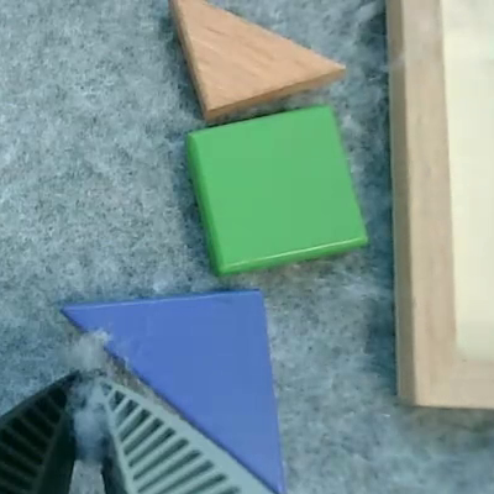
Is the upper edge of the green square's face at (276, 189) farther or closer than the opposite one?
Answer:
farther
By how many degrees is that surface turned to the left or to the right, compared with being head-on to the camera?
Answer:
14° right
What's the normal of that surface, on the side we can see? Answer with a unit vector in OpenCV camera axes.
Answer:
[0.19, -0.22, -0.96]
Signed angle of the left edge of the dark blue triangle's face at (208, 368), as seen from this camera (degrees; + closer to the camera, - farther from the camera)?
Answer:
6
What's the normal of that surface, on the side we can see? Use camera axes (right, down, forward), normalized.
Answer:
[0.17, -0.22, -0.96]
